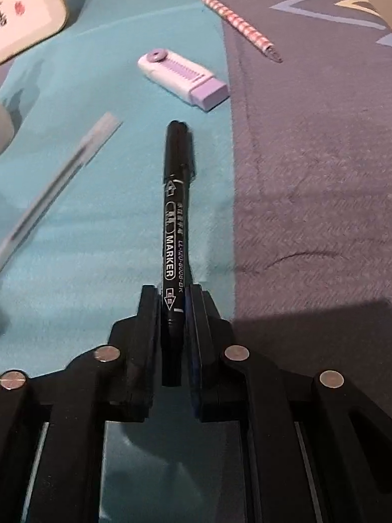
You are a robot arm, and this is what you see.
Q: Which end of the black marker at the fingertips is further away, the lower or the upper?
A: upper
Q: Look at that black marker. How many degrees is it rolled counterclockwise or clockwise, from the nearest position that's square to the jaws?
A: 2 degrees CW
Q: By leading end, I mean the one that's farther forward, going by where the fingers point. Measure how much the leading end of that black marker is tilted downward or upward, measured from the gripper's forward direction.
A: 47 degrees up
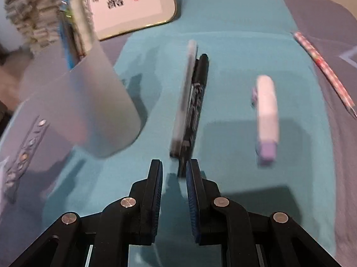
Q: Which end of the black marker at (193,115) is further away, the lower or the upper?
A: upper
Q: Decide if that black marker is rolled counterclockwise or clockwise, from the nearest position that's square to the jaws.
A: CW
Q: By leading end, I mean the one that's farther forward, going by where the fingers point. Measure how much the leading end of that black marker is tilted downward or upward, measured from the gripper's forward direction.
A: 45 degrees up
